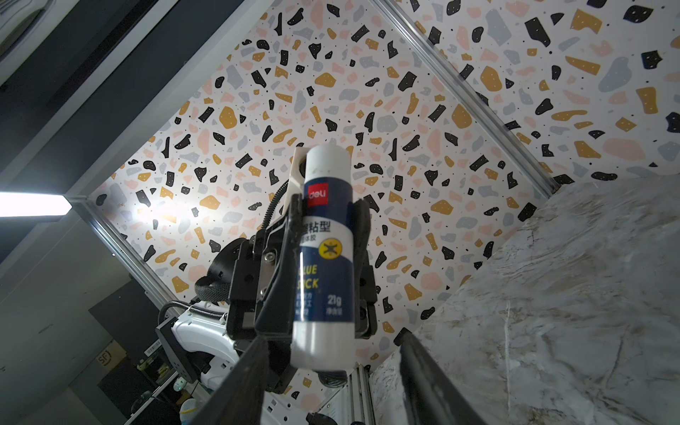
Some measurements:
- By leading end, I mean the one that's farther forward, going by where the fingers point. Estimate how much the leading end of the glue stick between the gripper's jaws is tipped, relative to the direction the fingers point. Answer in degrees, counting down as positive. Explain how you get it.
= Ends: upper x=327, y=145; lower x=323, y=370
Axis, lower to upper (right, down, forward): (0.00, -0.95, 0.32)
Fingers: (-0.03, -0.46, 0.89)
Result: -44
